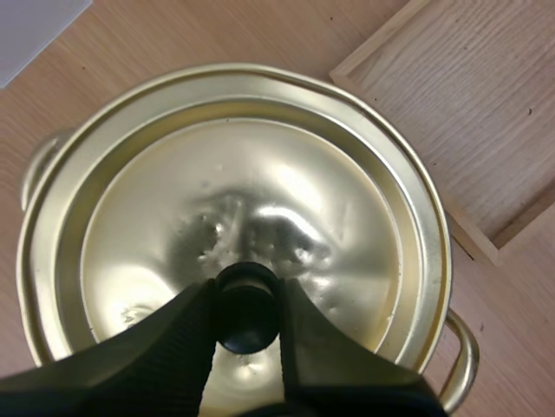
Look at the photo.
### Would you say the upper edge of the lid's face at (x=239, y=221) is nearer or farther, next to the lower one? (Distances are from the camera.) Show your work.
Normal (right, down, forward): (0.01, 0.11, -0.99)
Result: nearer

